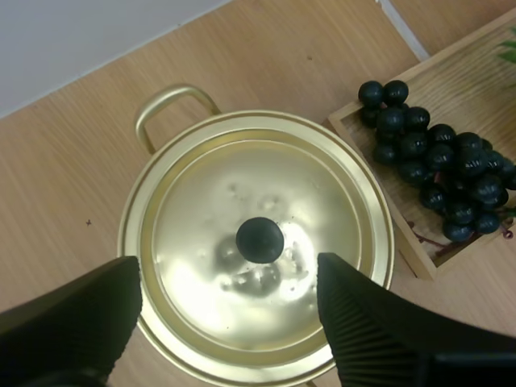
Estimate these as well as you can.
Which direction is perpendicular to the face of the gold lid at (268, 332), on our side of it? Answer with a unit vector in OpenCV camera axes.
x=0.06, y=-0.14, z=-0.99
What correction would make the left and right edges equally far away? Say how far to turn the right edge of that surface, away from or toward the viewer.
turn it 5° toward the viewer
